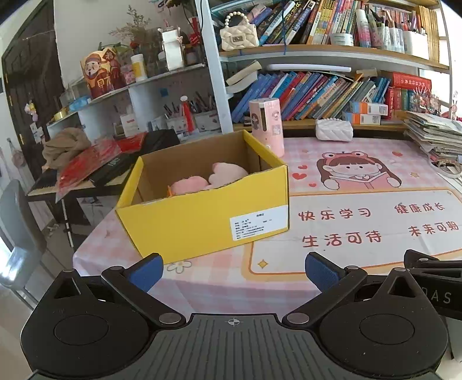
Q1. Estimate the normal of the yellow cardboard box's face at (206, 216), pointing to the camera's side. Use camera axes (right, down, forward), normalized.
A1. x=0.22, y=0.47, z=-0.86

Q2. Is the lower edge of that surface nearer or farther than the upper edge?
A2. Farther

